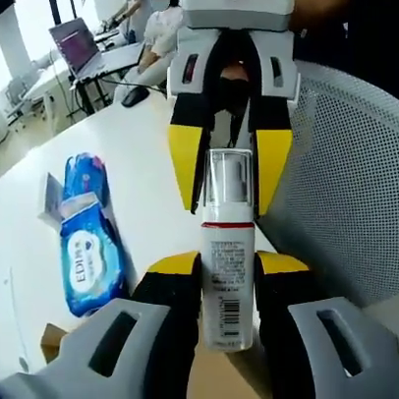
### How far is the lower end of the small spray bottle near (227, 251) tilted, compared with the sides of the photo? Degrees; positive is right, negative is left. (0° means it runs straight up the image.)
0

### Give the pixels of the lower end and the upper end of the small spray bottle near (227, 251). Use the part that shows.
(227, 351) and (228, 149)

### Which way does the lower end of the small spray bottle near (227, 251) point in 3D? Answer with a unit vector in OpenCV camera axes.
(-0.03, 0.99, -0.11)

